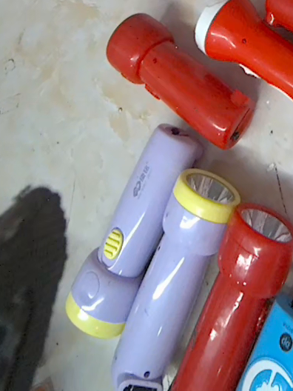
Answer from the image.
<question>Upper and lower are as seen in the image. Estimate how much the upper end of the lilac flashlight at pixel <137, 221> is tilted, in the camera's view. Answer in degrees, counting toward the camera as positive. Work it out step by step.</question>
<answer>Ends: upper <176, 127>; lower <89, 334>
Axis, lower to upper (right, down, forward): (0.37, -0.88, -0.30)
Result: 20</answer>
